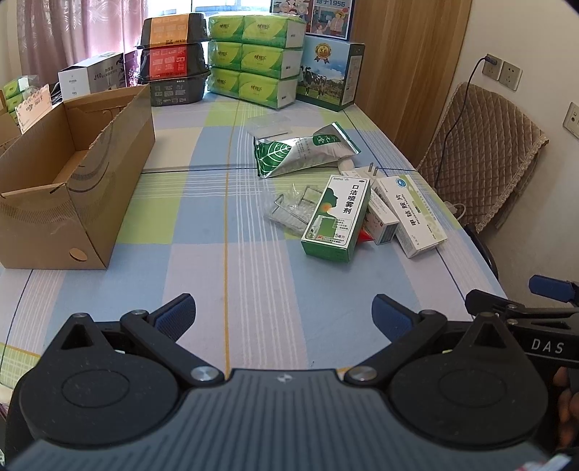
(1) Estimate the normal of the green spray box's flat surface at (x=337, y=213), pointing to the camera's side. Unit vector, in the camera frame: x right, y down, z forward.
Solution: [-0.27, -0.60, -0.76]
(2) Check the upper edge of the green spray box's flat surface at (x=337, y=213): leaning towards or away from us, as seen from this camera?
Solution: Away
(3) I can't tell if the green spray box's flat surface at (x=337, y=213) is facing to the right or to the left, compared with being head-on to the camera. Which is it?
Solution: Left
